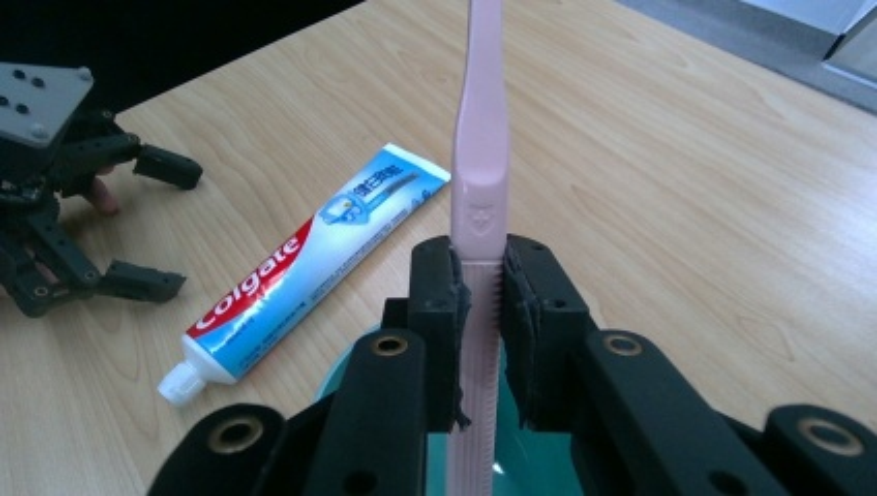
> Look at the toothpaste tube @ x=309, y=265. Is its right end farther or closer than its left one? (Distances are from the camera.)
farther
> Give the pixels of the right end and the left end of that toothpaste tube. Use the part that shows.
x=427, y=150 and x=170, y=401
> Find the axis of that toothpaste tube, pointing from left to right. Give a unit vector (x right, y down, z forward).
(0.56, -0.67, 0.49)
